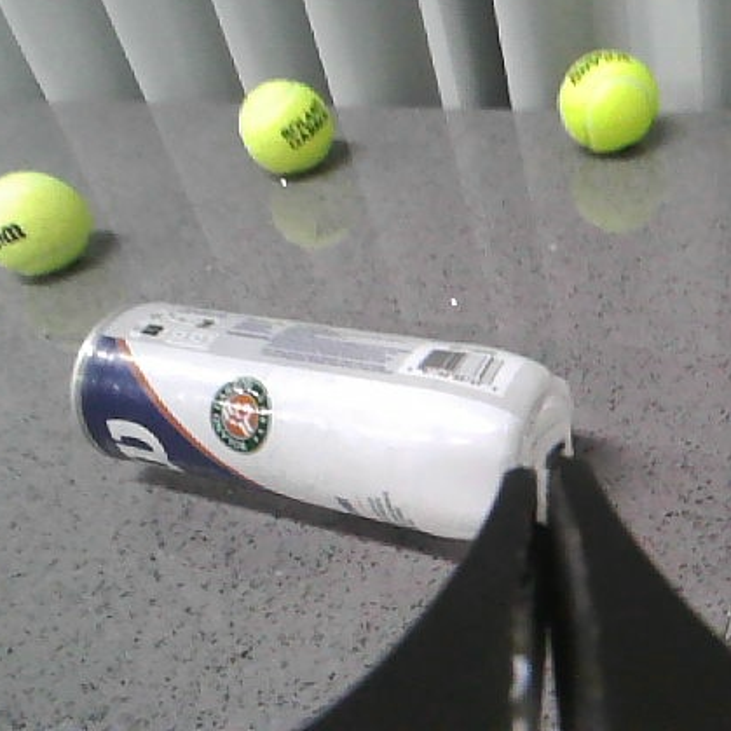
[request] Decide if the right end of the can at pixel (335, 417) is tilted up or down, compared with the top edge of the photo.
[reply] Down
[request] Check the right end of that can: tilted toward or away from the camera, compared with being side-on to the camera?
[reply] Toward
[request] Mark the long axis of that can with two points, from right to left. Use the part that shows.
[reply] (567, 464) and (75, 365)
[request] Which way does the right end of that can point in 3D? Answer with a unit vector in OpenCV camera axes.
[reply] (0.82, 0.15, -0.55)
